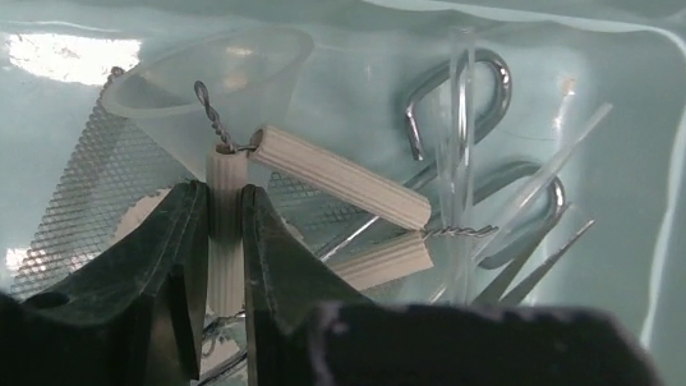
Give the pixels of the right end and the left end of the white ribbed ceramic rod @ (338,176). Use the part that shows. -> (429,217) and (252,138)
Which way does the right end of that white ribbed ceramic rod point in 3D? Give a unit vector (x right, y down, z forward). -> x=0.76, y=0.33, z=0.56
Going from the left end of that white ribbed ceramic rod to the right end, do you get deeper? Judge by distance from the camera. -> Yes
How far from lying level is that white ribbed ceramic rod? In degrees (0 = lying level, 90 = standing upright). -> 14 deg
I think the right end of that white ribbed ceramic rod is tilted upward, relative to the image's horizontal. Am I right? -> No
